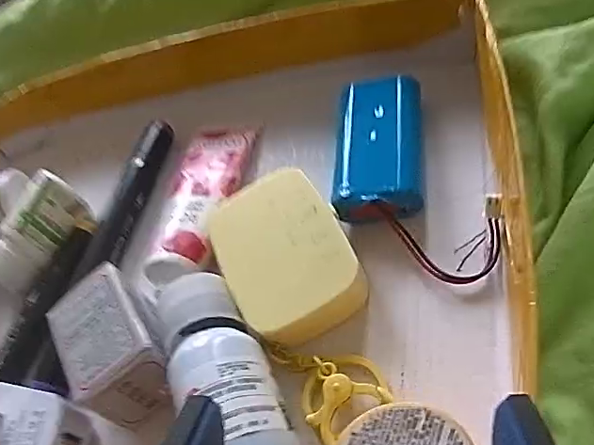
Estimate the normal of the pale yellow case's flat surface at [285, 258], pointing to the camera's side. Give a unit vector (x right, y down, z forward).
x=-0.31, y=-0.51, z=-0.80
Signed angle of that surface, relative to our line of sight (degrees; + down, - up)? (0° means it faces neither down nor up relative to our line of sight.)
-29
